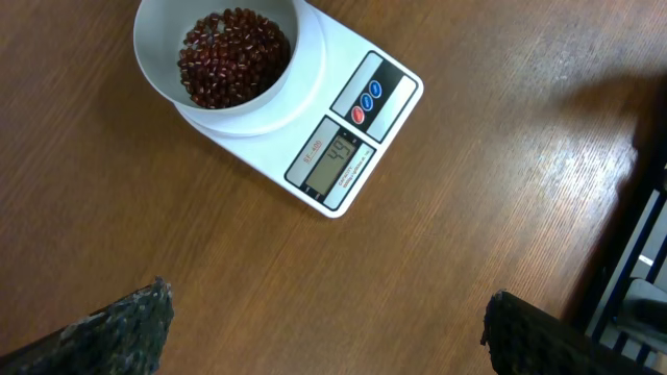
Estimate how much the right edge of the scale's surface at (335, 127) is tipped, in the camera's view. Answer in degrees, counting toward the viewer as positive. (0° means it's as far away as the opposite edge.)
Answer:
-6
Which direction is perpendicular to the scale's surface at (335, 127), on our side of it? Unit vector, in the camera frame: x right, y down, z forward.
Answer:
[0.09, -0.05, -0.99]
